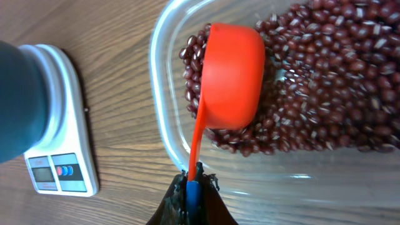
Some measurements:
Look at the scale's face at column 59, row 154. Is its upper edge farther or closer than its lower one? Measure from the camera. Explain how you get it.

Normal (right, down, forward): [-0.43, 0.20, -0.88]
Result: Closer.

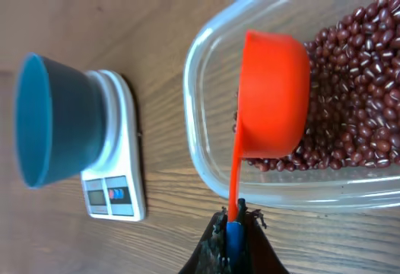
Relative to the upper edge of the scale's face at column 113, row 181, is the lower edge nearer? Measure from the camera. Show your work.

Normal (right, down, forward): [-0.70, 0.12, -0.70]
Result: No.

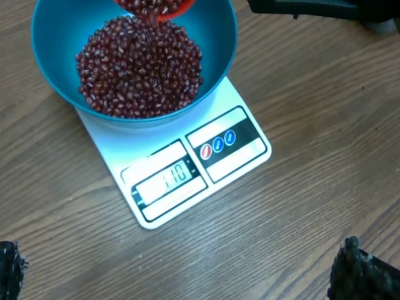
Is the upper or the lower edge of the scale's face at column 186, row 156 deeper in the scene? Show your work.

Normal (right, down, forward): [0.16, -0.17, -0.97]
Result: Upper.

